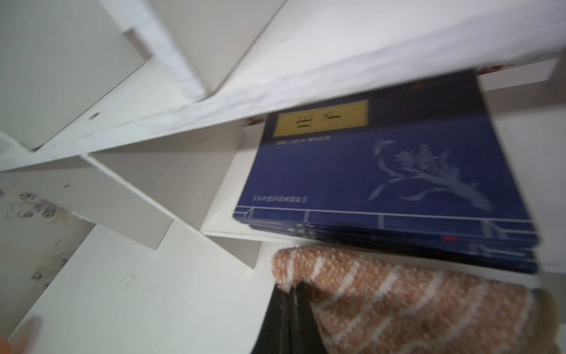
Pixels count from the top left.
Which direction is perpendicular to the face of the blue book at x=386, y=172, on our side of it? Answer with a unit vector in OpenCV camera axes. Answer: x=-0.38, y=-0.57, z=-0.73
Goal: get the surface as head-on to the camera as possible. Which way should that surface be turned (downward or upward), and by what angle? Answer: Turn it 36° downward
